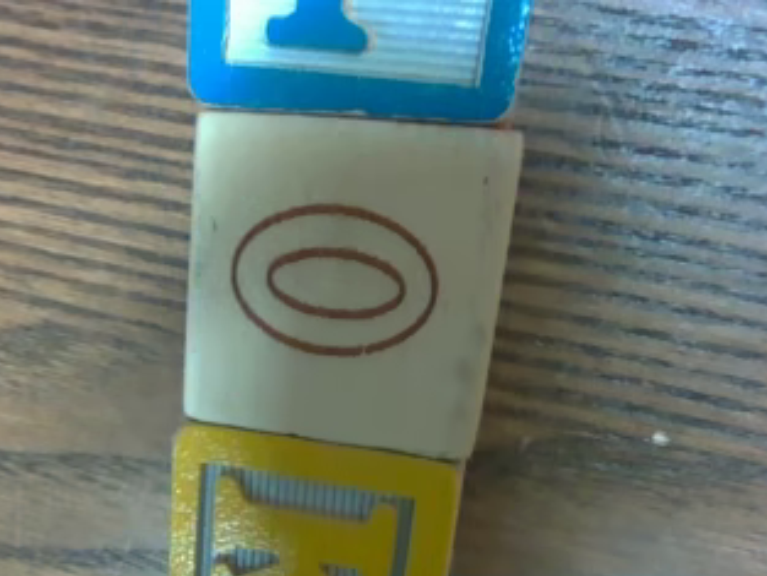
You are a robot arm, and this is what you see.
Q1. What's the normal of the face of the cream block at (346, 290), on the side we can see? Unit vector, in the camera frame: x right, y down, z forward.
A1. [-0.08, 0.16, -0.98]

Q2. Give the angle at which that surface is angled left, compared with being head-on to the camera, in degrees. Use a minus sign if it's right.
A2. 7

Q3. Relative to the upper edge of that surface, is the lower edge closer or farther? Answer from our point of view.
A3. farther

